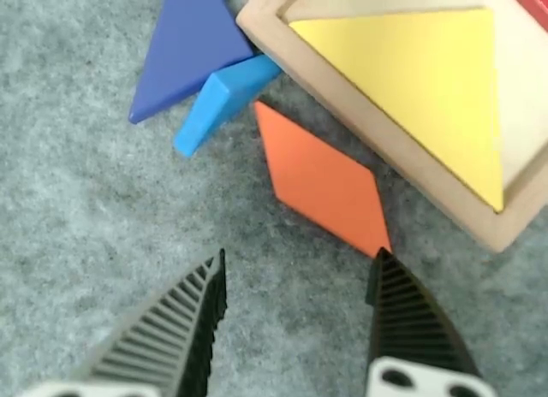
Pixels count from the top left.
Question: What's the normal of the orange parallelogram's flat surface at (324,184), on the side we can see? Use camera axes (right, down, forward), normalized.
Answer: [-0.03, 0.02, -1.00]

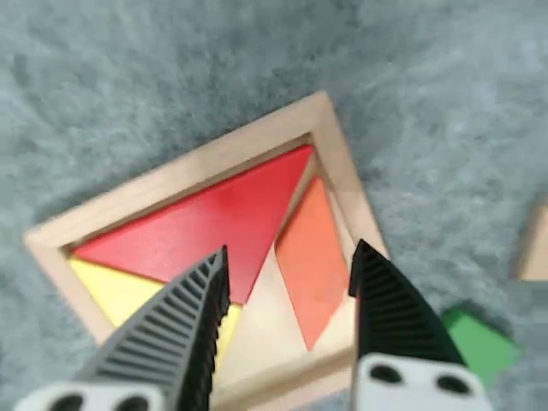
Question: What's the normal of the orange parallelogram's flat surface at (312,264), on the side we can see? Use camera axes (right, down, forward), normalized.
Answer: [0.08, 0.30, -0.95]

